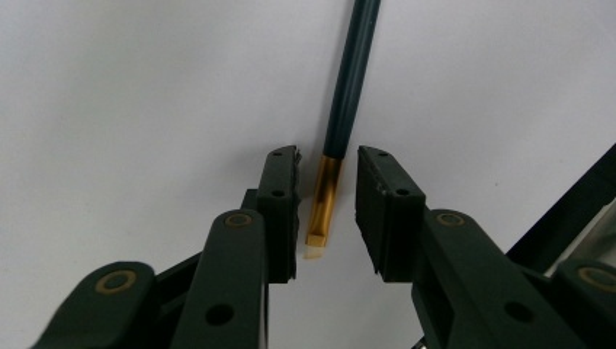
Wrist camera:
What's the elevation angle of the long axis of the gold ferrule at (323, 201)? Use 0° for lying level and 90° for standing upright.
2°
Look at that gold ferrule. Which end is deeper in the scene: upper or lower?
lower
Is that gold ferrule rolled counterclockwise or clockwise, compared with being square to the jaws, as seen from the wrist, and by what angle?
CW by 9°
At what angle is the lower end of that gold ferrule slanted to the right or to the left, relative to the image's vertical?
left by 11°
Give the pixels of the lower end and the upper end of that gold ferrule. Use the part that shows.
(315, 246) and (332, 157)
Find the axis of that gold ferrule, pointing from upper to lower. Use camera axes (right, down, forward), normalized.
x=-0.16, y=0.93, z=0.32
